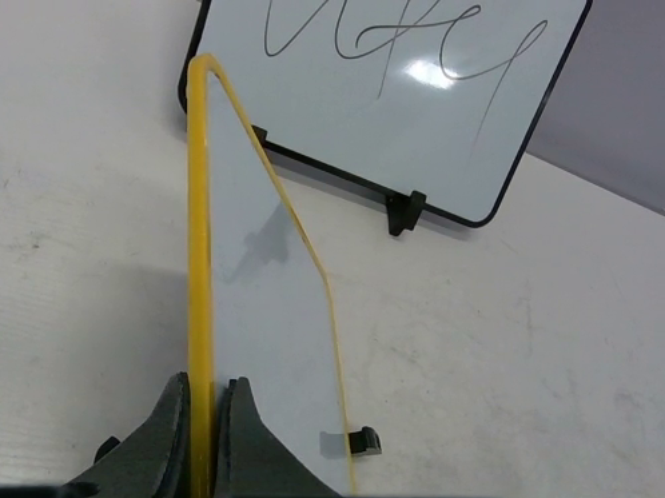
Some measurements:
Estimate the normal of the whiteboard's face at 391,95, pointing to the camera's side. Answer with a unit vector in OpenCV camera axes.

x=0.44, y=0.20, z=-0.88

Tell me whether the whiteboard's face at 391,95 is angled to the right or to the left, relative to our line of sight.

right

